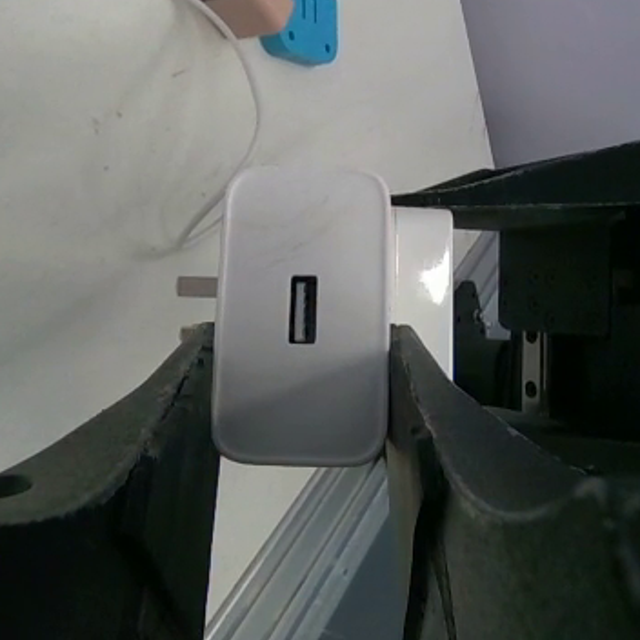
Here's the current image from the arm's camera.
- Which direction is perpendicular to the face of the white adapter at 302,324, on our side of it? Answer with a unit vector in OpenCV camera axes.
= x=0.02, y=-0.03, z=-1.00
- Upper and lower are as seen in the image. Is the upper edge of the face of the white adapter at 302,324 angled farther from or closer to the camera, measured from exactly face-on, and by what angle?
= 1 degree farther
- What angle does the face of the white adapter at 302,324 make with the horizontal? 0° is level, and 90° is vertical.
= 54 degrees
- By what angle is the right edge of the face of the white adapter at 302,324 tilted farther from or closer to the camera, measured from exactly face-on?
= 0 degrees
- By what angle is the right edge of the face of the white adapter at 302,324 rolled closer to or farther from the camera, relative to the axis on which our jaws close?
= 2 degrees farther
